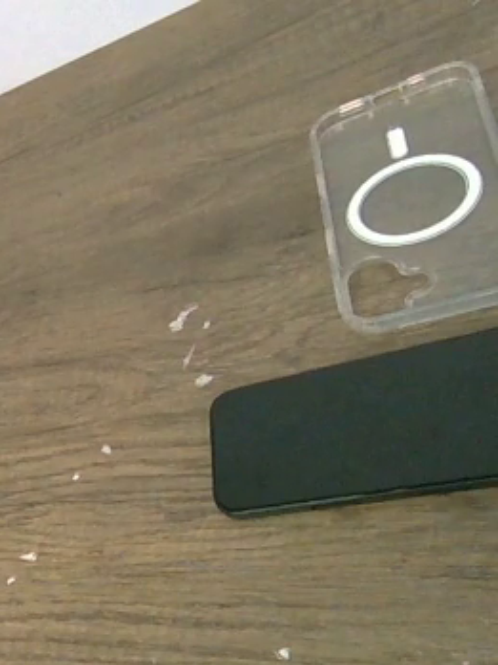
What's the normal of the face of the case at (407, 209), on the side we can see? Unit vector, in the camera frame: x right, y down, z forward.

(-0.29, -0.54, -0.79)

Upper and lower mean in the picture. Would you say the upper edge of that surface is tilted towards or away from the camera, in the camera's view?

Away from the camera

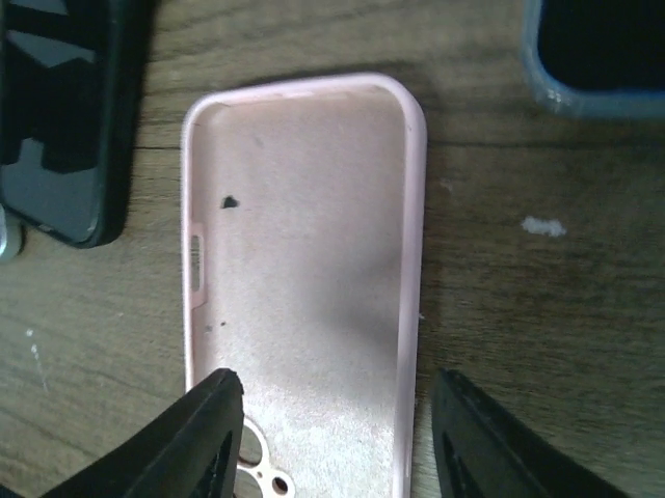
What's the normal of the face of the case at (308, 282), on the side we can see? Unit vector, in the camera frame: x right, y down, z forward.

(-0.42, 0.07, -0.91)

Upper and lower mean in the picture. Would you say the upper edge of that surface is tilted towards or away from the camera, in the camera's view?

Towards the camera

